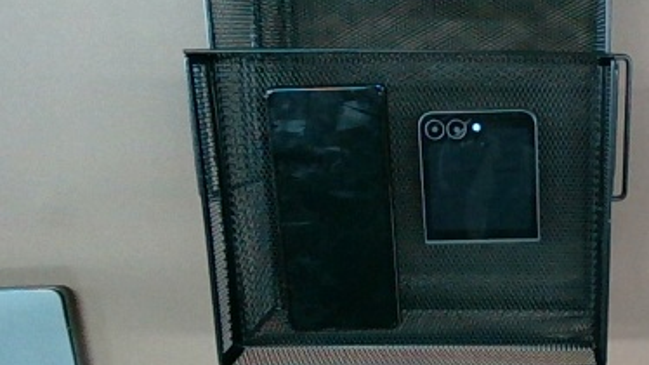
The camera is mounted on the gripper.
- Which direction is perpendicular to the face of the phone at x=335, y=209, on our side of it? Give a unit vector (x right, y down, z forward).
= [-0.28, 0.20, -0.94]
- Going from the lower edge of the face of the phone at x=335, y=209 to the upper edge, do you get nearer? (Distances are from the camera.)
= yes
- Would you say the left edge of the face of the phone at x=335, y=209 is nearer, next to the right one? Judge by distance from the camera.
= no
